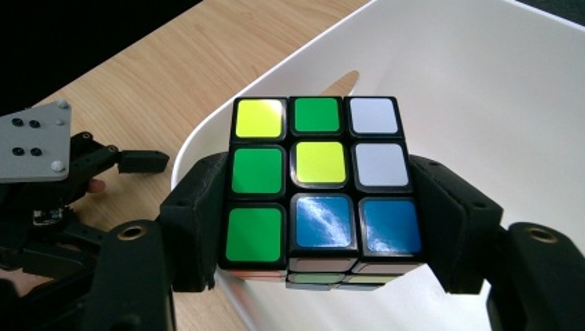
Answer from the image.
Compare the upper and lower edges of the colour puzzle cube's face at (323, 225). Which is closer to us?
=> lower
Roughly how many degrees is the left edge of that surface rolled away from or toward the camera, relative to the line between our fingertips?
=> away by 1°
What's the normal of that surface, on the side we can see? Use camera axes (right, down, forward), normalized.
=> [-0.02, -0.45, -0.89]
